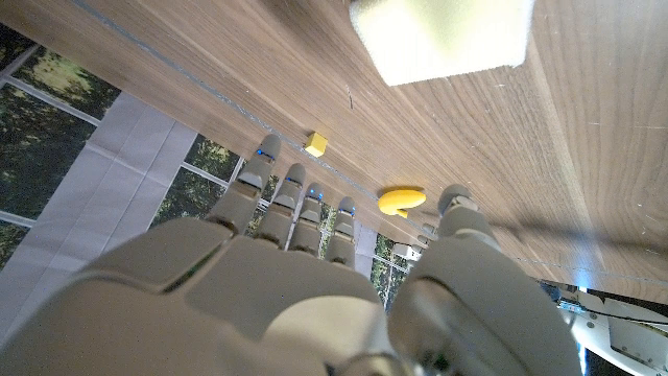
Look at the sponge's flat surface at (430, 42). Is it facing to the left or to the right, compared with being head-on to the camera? Left
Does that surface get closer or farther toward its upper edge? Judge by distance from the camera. Closer
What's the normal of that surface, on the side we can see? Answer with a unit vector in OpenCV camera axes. [-0.34, 0.90, -0.29]
